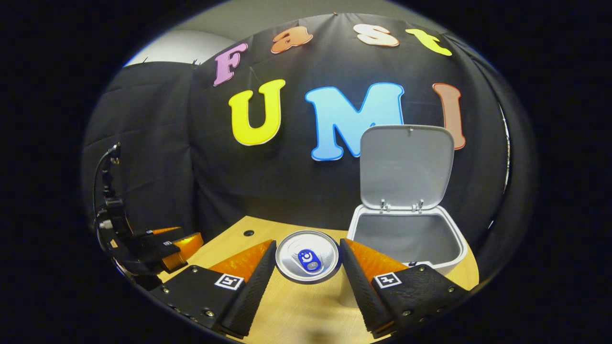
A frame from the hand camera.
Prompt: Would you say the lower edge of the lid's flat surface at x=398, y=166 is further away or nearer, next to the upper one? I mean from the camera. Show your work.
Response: Normal (right, down, forward): [-0.37, 0.40, -0.84]
Result: Further away.

